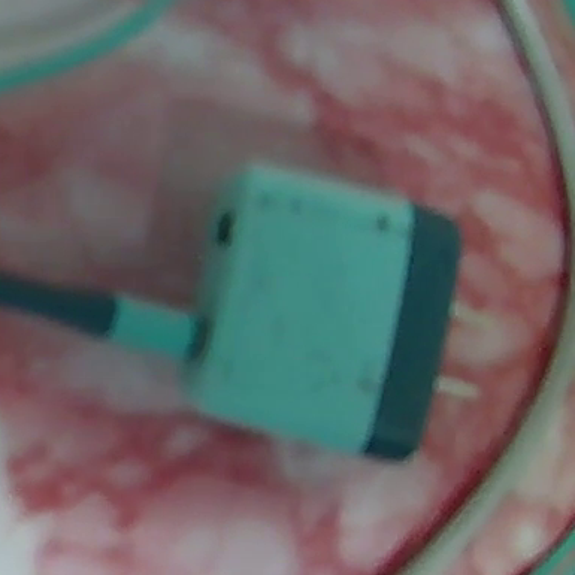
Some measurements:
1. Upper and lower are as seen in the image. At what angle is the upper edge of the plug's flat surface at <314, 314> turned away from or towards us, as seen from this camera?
3° towards us
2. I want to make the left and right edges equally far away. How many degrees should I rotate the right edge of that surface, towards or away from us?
turn it 13° towards us
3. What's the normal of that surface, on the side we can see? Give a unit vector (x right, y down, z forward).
[0.20, 0.03, -0.98]
